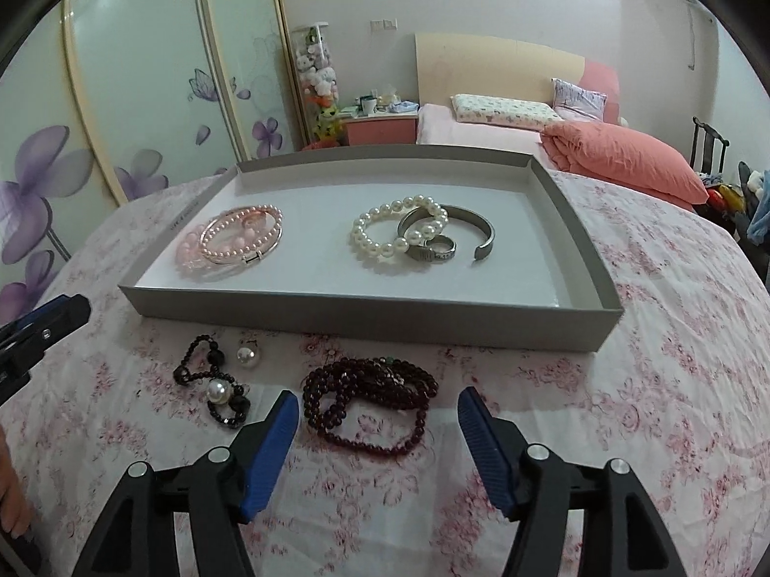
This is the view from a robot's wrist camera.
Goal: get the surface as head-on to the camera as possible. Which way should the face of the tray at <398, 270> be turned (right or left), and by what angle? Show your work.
Normal (right, down, forward): x=-0.08, y=-0.69, z=-0.71
Result: Turn it right by 4°.
